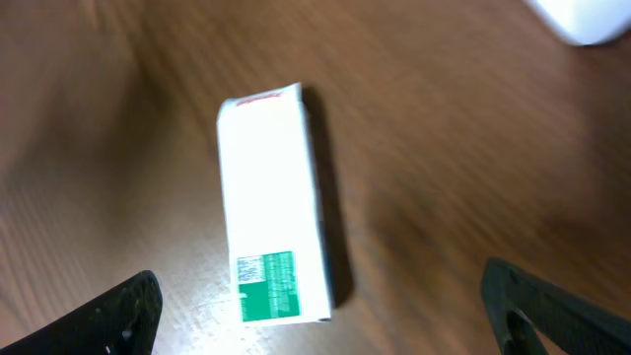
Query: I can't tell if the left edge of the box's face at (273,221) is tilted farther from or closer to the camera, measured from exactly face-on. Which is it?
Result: Farther
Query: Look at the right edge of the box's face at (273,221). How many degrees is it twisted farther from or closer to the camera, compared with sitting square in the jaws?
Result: 13 degrees closer
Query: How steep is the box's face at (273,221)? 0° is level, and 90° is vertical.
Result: 1 degree
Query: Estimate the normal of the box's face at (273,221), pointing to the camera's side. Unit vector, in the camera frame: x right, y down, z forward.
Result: (-0.21, -0.19, -0.96)
